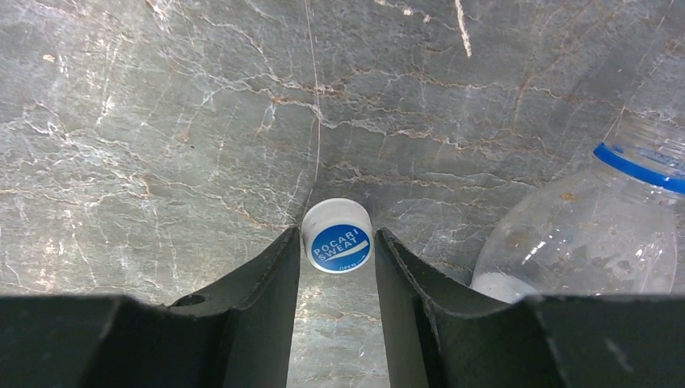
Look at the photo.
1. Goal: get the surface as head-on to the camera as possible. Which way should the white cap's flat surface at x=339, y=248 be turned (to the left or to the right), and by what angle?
Turn it left by 10 degrees
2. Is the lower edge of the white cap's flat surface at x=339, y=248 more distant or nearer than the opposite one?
More distant
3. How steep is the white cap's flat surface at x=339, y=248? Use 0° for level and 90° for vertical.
4 degrees
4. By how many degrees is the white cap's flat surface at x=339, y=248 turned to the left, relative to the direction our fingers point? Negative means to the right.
-9
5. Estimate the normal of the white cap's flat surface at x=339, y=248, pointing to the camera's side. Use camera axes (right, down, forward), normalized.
x=0.15, y=0.46, z=-0.87
